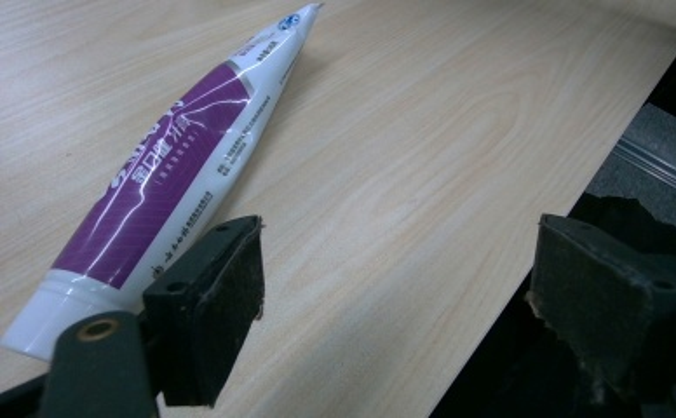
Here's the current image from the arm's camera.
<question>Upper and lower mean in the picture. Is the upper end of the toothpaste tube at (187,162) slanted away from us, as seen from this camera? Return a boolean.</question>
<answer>True</answer>
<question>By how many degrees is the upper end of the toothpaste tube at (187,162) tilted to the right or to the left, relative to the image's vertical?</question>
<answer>38° to the right</answer>
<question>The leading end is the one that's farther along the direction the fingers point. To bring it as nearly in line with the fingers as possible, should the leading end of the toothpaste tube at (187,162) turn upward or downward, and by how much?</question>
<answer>Turn it 38° downward</answer>
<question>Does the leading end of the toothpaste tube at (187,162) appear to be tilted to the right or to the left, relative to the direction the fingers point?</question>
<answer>To the right</answer>
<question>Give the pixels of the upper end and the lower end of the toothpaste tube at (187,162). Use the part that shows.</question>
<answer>(315,1) and (34,356)</answer>
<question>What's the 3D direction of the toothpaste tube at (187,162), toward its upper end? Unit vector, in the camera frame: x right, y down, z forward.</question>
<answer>x=0.36, y=-0.79, z=0.51</answer>
